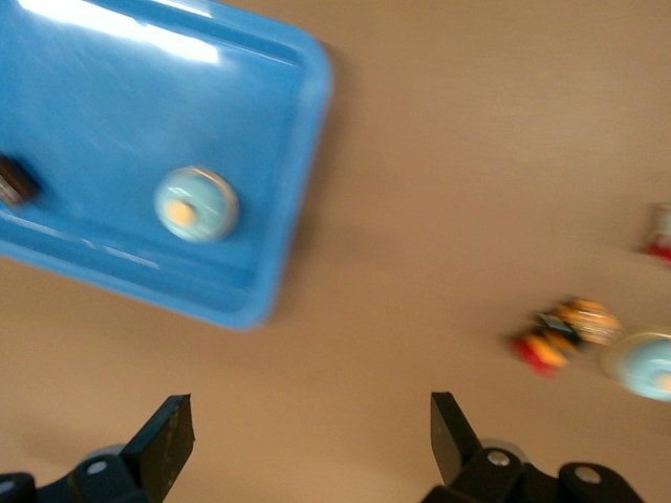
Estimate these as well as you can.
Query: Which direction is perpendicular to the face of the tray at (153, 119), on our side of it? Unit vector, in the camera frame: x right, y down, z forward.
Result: [-0.12, 0.32, -0.94]
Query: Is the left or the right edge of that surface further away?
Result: the left edge
